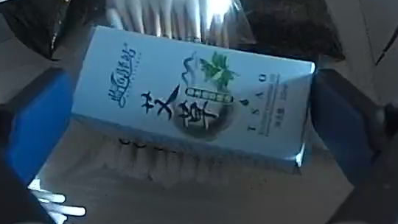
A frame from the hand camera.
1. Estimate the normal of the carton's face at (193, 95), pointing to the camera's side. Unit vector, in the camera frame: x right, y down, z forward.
[-0.14, -0.29, -0.95]
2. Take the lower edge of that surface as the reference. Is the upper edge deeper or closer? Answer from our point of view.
Deeper.
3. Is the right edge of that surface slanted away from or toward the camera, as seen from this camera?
Toward.
